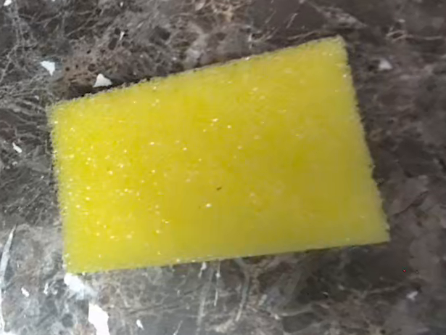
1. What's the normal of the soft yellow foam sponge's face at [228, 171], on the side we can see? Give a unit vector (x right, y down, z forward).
[-0.04, -0.10, -0.99]
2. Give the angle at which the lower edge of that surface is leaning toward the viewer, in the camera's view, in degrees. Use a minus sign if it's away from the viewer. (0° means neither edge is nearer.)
6
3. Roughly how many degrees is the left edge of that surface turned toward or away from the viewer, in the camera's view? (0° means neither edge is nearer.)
2 deg away
